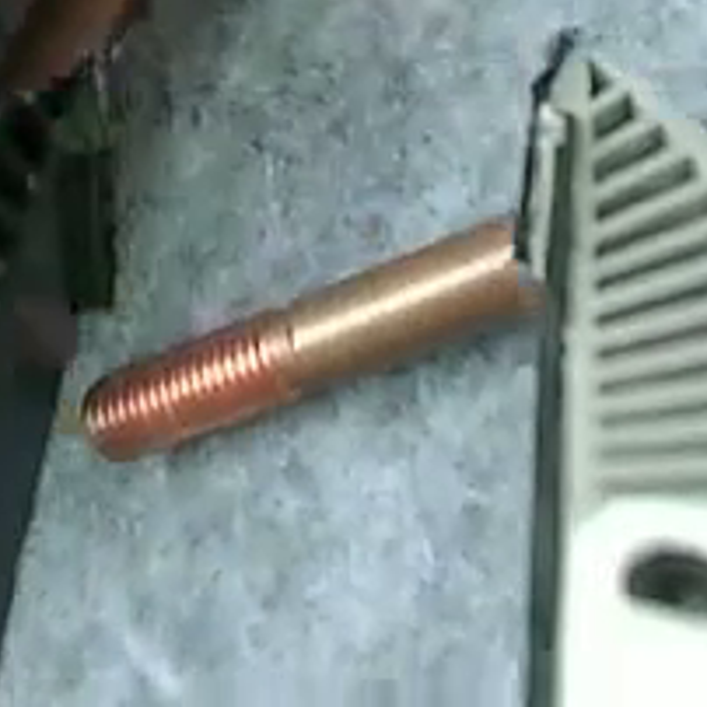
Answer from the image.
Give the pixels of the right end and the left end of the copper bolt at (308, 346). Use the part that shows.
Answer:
(529, 260) and (86, 434)
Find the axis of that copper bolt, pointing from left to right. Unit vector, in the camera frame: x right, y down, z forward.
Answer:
[0.86, -0.33, -0.39]
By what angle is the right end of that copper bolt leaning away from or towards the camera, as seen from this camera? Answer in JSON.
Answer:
{"direction": "towards", "degrees": 25}
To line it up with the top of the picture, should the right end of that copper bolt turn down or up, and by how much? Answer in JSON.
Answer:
{"turn": "down", "degrees": 21}
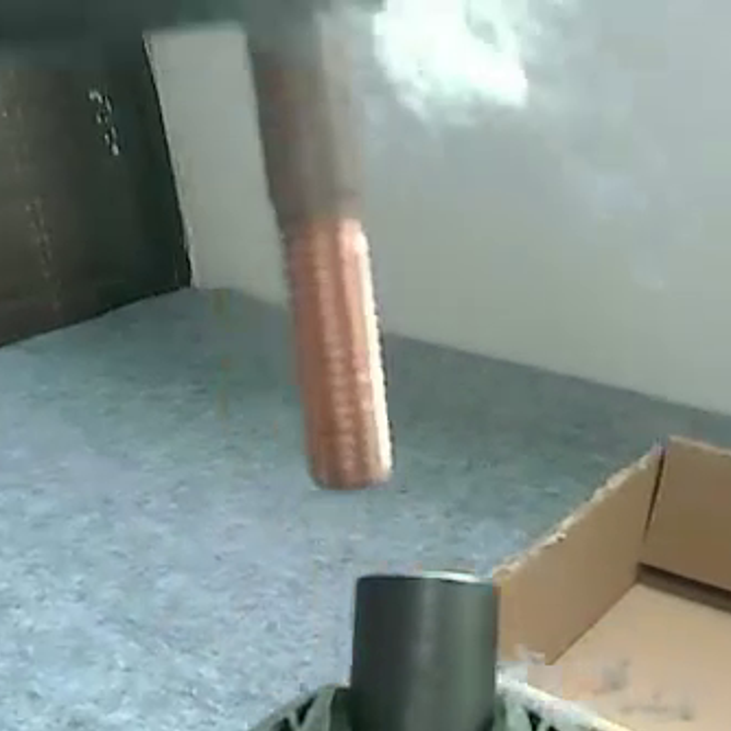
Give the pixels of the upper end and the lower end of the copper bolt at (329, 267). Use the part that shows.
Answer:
(296, 17) and (359, 488)
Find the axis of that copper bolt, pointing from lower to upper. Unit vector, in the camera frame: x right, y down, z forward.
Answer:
[-0.12, -0.99, -0.04]
